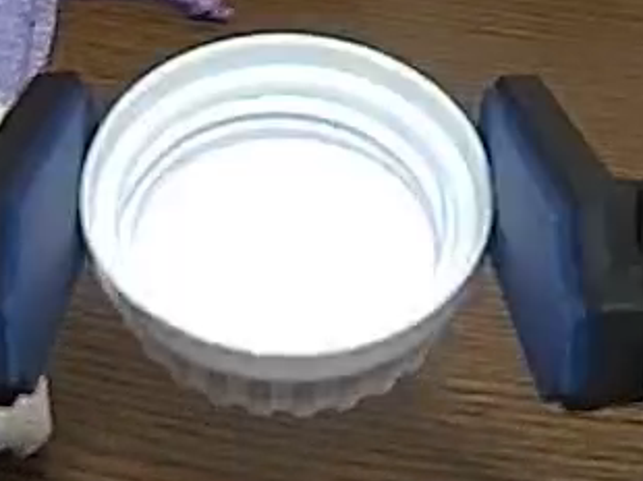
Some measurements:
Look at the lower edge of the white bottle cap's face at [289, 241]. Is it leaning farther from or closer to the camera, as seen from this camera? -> Closer.
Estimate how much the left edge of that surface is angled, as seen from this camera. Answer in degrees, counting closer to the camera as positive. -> 3
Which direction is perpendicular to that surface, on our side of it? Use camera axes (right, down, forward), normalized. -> (0.06, -0.52, -0.85)
